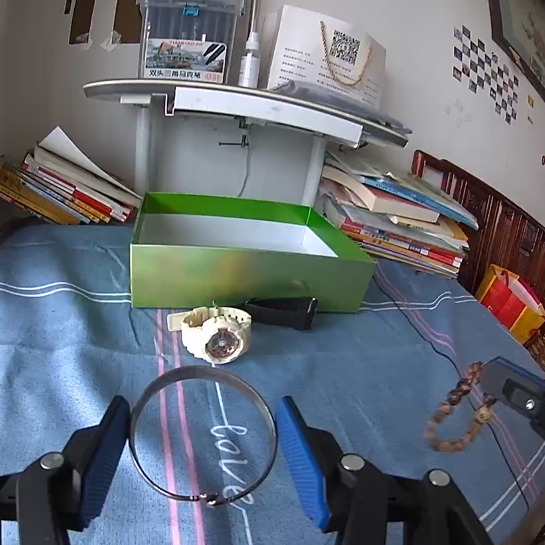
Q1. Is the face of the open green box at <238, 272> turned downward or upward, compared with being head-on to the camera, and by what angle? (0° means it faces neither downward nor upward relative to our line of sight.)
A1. Down by 30°.

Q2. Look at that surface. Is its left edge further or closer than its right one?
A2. Closer.

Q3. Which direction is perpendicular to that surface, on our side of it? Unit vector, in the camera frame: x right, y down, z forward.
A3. x=0.28, y=0.49, z=-0.82

